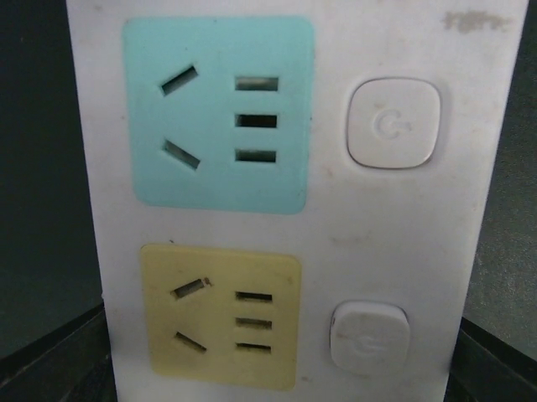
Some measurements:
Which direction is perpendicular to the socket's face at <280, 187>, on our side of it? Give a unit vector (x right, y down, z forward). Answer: [-0.13, 0.24, -0.96]
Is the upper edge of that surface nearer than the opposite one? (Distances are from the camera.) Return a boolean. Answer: true
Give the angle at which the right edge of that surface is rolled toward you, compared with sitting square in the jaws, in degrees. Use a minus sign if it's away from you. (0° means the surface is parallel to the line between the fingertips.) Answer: 6
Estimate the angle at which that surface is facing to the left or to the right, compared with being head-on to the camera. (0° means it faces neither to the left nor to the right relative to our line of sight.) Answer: 6° left
